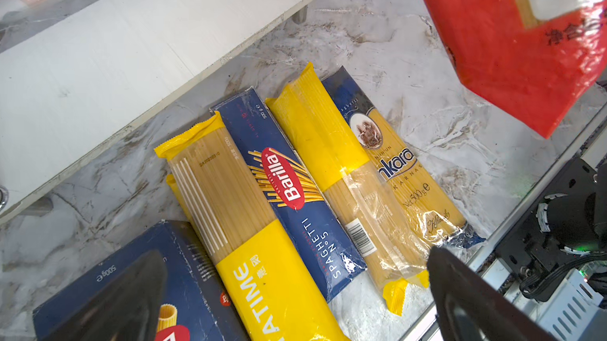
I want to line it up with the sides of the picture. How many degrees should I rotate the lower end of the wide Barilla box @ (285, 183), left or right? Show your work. Ends: lower (345, 287); upper (234, 94)
Result: turn it left by 30°
